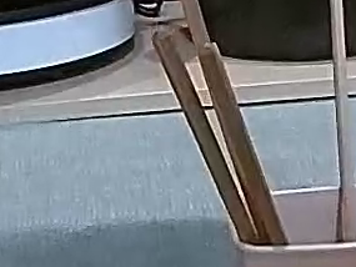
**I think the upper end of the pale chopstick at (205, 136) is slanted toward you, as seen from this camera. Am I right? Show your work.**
Ends: upper (158, 28); lower (252, 244)
Axis, lower to upper (right, down, forward): [-0.36, -0.78, -0.51]
Result: yes

